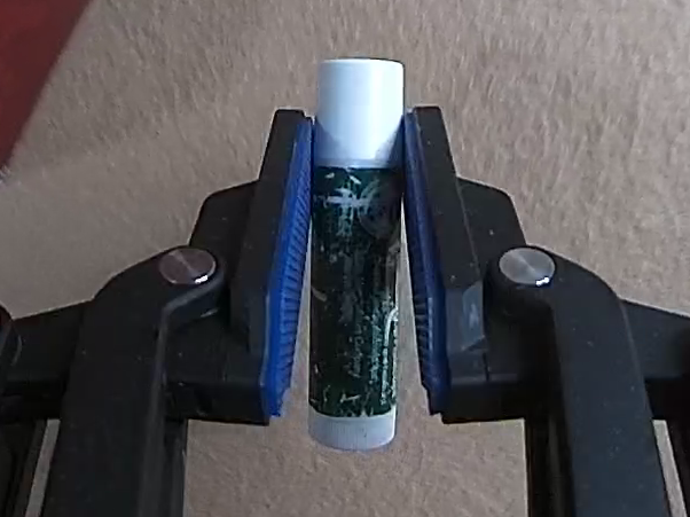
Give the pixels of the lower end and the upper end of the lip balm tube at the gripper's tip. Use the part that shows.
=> (353, 452) and (356, 58)
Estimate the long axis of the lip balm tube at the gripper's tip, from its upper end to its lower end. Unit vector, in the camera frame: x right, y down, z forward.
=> (-0.01, 0.99, 0.14)
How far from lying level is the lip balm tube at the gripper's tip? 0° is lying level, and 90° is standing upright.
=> 4 deg
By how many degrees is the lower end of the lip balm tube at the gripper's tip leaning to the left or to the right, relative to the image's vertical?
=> 0 deg
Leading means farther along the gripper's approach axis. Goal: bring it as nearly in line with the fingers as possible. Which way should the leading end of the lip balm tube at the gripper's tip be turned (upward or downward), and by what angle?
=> Turn it 58 deg down
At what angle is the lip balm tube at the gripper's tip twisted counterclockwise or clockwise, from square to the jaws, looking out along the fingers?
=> 0 deg
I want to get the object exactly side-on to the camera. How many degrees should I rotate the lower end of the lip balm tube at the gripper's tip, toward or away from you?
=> Turn it 9 deg toward me
